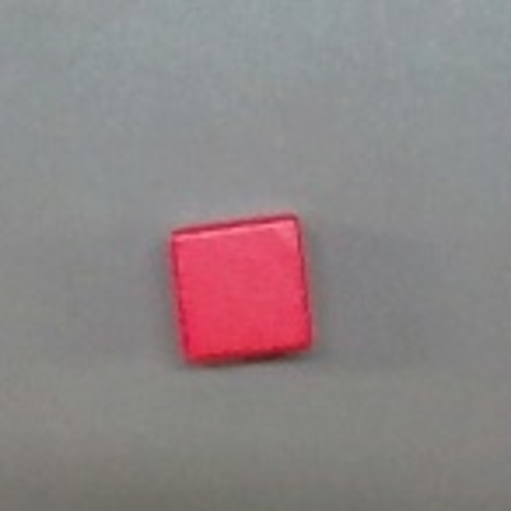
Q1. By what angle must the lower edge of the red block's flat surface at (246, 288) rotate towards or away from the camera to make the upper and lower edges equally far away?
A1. Turn it towards the camera by 6 degrees

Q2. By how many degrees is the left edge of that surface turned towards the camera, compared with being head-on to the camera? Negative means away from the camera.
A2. -2

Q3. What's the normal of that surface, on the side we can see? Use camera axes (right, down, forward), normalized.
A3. (-0.02, 0.09, -1.00)

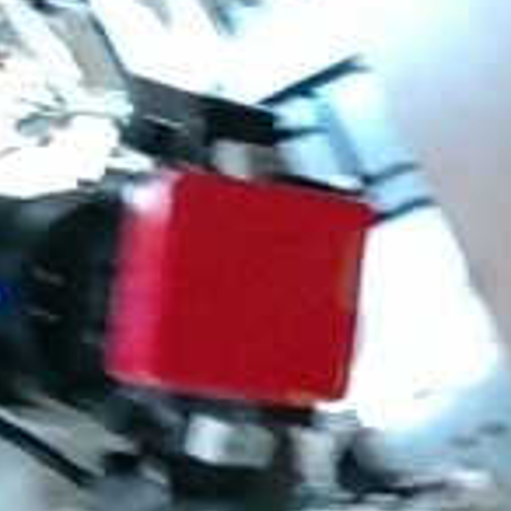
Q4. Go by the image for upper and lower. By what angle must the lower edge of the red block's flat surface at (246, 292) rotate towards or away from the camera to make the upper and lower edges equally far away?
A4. Turn it towards the camera by 5 degrees

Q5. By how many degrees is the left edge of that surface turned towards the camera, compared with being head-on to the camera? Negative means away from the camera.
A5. 4

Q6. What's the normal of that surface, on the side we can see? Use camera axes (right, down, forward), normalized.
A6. (0.07, 0.06, -1.00)

